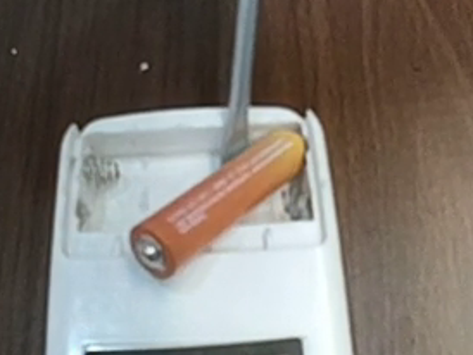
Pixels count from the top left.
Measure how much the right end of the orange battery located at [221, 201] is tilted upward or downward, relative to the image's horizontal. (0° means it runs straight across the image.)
38 degrees up

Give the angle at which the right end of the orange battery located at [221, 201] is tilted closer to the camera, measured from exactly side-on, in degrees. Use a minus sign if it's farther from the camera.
-33

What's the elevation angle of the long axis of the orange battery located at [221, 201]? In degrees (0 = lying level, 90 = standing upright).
22 degrees

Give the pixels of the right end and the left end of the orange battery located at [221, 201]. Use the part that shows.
[302, 137] and [140, 263]

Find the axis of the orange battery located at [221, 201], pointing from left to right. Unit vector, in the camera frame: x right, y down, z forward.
x=0.66, y=-0.50, z=0.56

